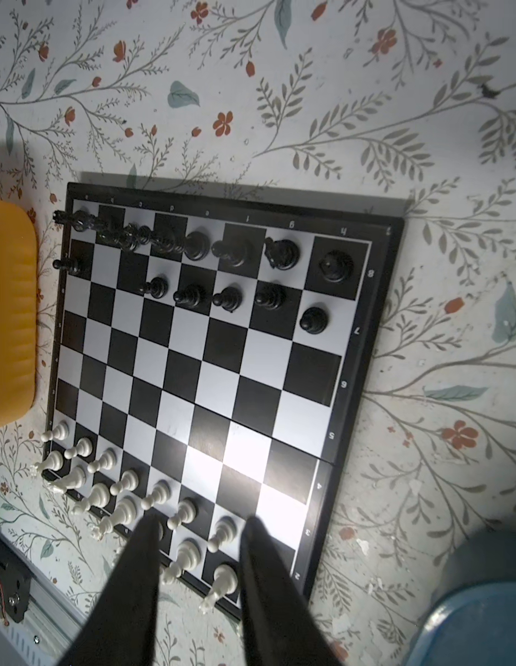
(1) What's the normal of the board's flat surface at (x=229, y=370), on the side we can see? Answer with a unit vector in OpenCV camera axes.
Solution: (-0.39, 0.09, -0.91)
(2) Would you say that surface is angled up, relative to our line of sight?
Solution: no
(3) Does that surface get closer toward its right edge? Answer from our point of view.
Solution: yes
